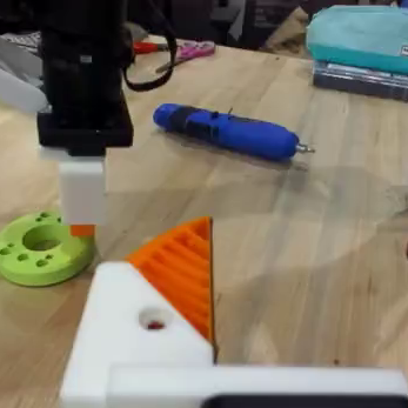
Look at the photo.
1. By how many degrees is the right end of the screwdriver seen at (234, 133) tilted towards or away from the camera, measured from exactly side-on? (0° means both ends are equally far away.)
towards the camera by 21 degrees
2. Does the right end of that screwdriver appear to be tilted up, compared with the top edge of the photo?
no
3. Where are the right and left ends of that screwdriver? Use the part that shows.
(313, 153) and (154, 112)
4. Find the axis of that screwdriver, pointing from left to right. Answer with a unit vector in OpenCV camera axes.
x=0.88, y=0.29, z=-0.37
